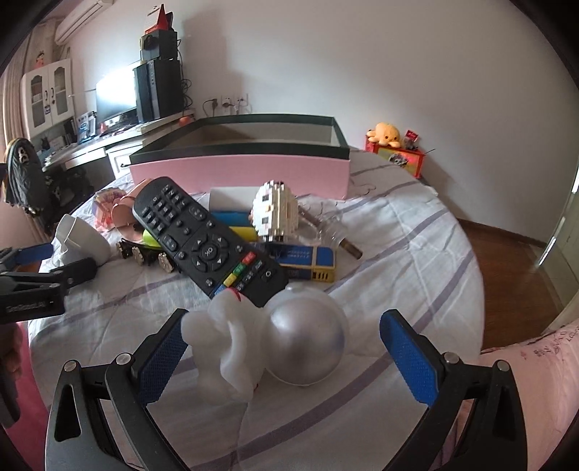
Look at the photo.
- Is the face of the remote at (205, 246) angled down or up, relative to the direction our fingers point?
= up
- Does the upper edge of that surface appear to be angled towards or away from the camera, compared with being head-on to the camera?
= away from the camera
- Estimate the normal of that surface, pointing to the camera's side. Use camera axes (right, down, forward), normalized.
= (0.01, -0.45, -0.89)
